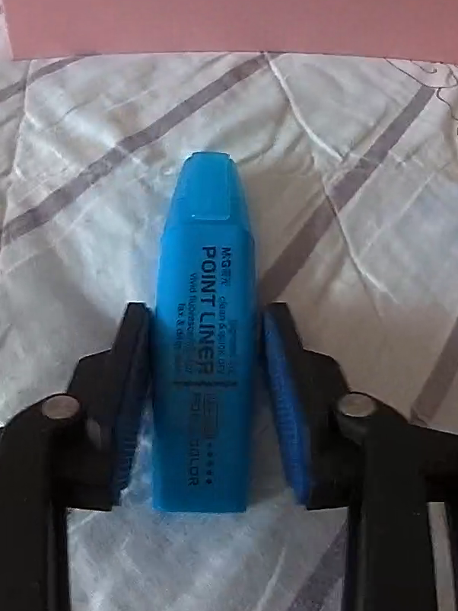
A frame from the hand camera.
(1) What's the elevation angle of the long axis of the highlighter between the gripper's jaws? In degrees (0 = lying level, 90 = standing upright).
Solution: 4 degrees.
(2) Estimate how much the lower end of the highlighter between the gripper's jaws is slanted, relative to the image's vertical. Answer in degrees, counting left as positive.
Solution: 2
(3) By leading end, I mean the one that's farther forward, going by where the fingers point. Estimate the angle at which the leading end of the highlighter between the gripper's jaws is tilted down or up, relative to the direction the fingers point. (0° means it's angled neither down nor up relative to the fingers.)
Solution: 38 degrees up.
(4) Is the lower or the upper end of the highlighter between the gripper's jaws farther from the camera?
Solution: Upper.
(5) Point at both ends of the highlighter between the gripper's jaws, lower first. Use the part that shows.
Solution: (202, 513) and (212, 151)
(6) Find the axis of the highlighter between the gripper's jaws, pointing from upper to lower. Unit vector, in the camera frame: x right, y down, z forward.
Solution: (0.00, 0.92, -0.40)
